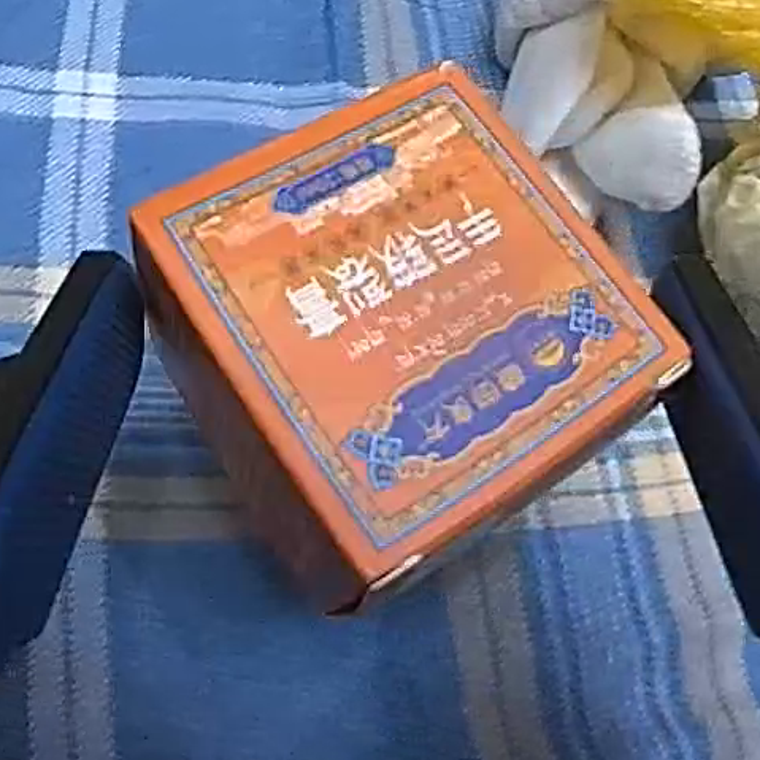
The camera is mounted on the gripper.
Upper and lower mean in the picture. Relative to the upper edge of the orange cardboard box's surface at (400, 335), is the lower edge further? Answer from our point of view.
nope
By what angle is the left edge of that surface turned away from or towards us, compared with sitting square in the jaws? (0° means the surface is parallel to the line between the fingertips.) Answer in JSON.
{"direction": "towards", "degrees": 7}
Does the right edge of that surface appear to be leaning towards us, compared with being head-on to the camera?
nope
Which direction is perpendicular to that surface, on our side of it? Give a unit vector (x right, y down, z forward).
(0.11, -0.28, -0.95)
